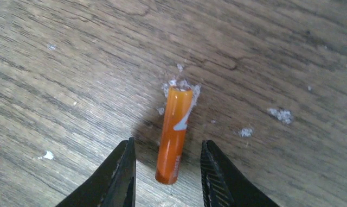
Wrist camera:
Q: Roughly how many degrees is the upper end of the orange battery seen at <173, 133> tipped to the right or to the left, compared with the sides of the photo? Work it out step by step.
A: Ends: upper <181, 87>; lower <164, 183>
Result: Right by 10 degrees
